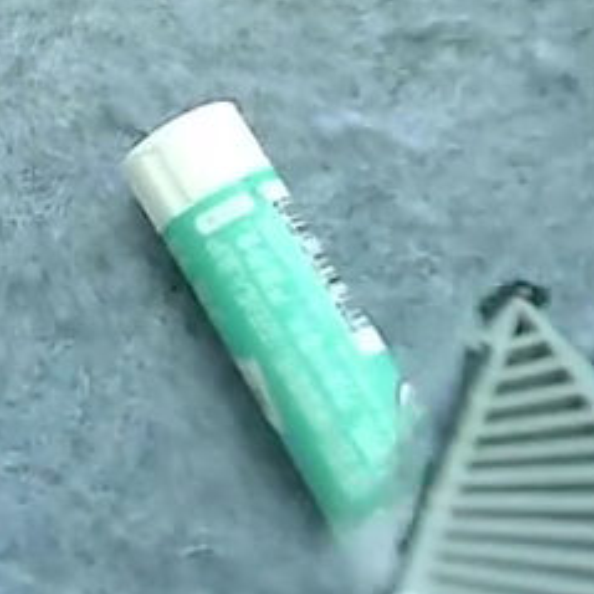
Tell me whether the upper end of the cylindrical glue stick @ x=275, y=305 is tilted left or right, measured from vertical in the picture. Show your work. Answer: Ends: upper x=169, y=121; lower x=394, y=511
Result: Left.
